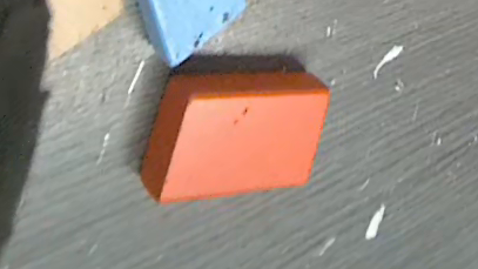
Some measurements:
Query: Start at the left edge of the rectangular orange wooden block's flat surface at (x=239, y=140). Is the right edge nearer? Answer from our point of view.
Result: No
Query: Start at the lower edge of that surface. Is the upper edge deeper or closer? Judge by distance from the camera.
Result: Closer
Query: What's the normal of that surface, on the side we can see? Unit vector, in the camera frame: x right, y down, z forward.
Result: x=0.52, y=0.45, z=-0.73
